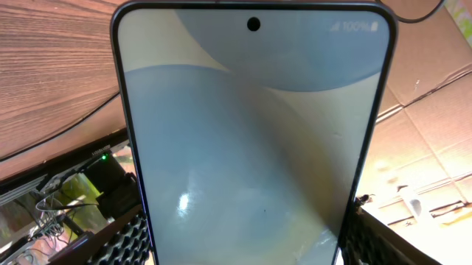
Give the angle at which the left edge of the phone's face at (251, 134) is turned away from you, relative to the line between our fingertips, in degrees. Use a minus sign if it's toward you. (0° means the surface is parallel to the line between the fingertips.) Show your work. Normal (right, down, forward): (-0.04, 0.38, -0.92)
Line between the fingertips: (1.00, 0.01, 0.00)
Result: 2
